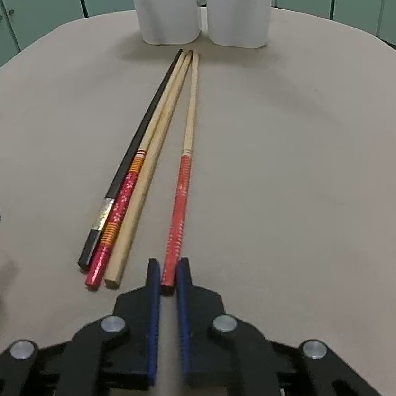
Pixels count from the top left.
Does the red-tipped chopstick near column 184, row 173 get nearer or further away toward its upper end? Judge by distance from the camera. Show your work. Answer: Ends: upper column 198, row 51; lower column 167, row 294
Axis, lower to upper (right, down, forward): [0.07, -0.78, 0.62]
Result: further away
